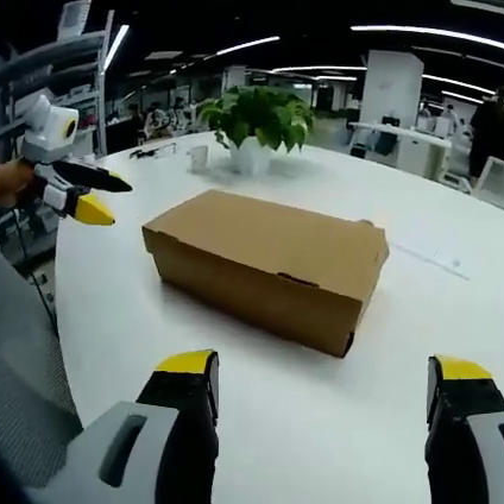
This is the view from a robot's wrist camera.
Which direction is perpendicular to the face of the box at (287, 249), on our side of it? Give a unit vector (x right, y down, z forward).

x=-0.05, y=-0.84, z=-0.55

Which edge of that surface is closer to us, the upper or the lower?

lower

